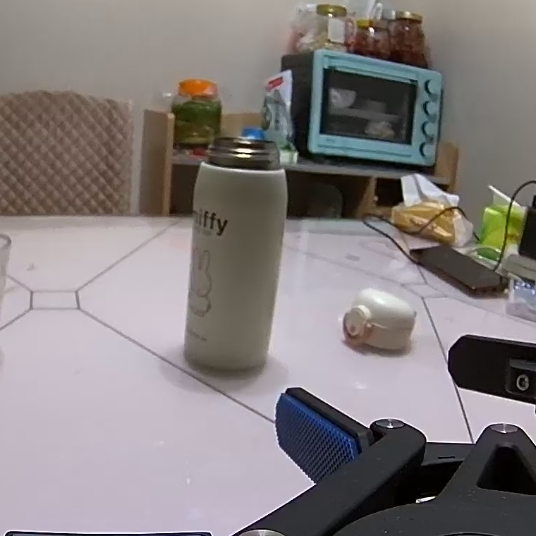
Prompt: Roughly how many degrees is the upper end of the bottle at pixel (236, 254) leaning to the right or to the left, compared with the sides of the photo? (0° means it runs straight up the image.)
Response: Right by 3 degrees

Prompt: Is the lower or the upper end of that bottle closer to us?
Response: Upper

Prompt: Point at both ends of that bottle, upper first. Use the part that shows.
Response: (240, 138) and (228, 370)

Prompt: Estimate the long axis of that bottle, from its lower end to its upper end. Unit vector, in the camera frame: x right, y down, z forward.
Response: (0.07, -0.96, -0.27)

